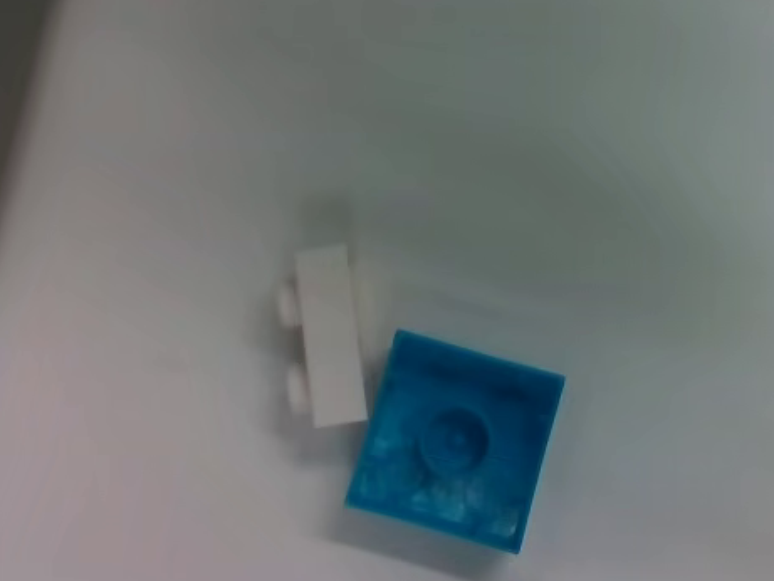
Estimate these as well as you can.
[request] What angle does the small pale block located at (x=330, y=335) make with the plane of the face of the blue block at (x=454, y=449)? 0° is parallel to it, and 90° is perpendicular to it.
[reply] 2°.
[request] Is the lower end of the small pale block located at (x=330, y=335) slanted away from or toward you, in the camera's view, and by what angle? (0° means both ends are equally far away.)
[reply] Toward by 3°.
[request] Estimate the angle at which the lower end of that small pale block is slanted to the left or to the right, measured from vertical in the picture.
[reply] Right by 6°.
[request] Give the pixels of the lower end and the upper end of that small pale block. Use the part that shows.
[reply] (x=339, y=424) and (x=320, y=247)
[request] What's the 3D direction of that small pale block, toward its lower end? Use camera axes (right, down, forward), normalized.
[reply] x=0.12, y=0.99, z=-0.09
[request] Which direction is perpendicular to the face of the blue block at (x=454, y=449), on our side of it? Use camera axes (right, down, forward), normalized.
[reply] x=-0.12, y=-0.11, z=-0.99
